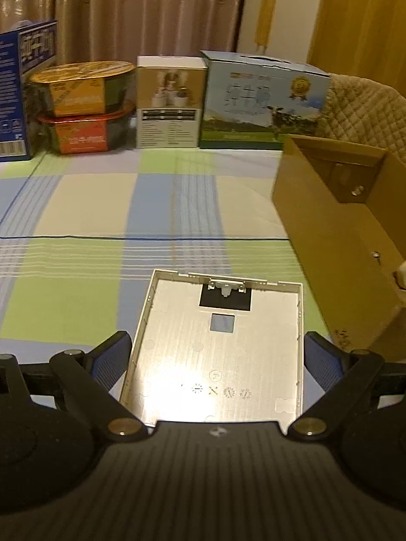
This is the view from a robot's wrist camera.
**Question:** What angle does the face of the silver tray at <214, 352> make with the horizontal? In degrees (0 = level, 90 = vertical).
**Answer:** 10°

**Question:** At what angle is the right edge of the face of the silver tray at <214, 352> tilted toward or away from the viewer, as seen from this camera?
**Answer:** 1° toward

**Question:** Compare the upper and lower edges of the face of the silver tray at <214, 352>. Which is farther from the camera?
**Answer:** Upper

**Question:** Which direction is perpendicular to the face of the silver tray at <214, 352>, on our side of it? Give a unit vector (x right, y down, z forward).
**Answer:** [-0.05, -0.59, -0.81]

